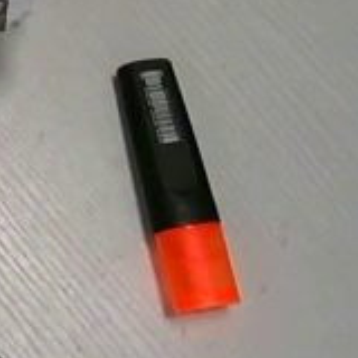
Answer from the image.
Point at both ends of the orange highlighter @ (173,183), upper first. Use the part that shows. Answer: (141,61) and (206,310)
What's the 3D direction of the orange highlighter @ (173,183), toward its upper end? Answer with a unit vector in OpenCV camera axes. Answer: [-0.23, -0.95, 0.23]
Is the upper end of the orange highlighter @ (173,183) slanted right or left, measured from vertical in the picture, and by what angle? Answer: 15 degrees left
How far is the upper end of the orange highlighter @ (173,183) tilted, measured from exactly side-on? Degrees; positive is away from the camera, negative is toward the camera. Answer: 13
